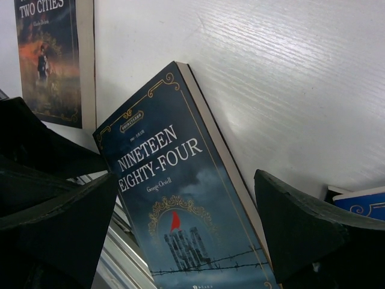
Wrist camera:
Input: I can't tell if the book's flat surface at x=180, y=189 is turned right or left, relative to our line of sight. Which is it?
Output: Left.
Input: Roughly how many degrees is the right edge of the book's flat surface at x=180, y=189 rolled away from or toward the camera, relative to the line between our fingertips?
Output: Toward the camera by 34°.
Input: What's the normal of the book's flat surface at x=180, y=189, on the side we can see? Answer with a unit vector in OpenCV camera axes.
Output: [-0.57, 0.18, -0.80]
